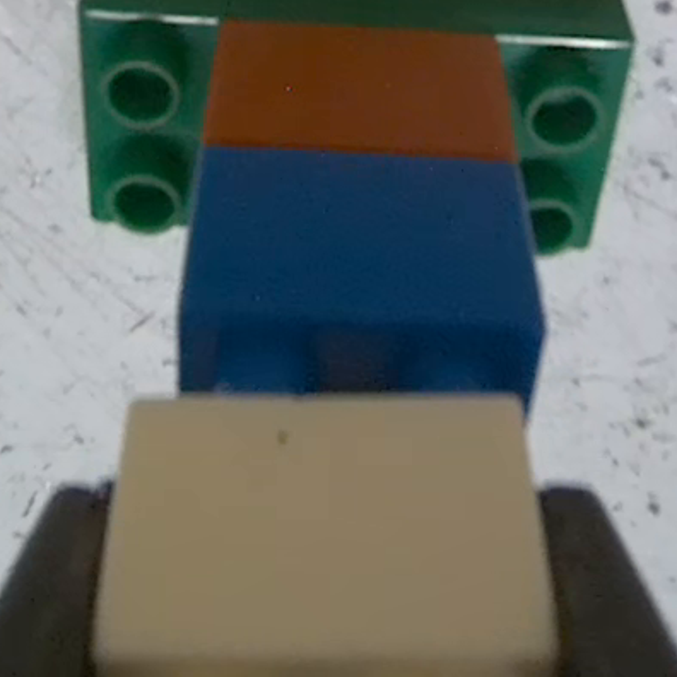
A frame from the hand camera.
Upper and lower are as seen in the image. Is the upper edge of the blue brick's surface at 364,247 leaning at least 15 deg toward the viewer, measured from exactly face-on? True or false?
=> false
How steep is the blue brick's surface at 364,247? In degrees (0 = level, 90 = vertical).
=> 86 deg
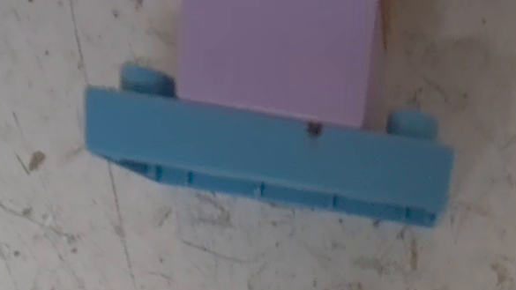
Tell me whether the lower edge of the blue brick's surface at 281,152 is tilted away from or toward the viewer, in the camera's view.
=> toward the viewer
